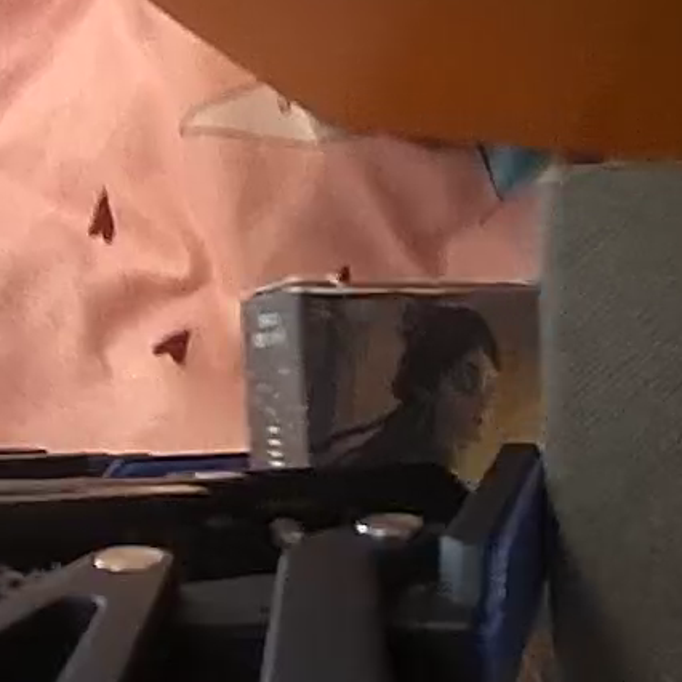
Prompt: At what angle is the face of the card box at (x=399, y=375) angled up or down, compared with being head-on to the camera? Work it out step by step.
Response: Normal (right, down, forward): [0.30, 0.05, -0.95]
Result: 5° down

